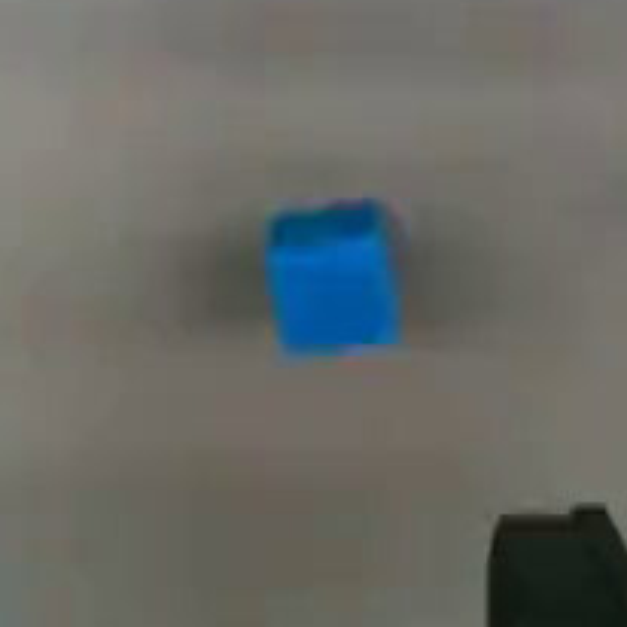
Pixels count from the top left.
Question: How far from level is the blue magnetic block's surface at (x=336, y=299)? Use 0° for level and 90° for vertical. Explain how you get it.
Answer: Normal (right, down, forward): x=-0.01, y=0.39, z=-0.92
Up: x=-0.01, y=0.41, z=-0.91
Result: 1°

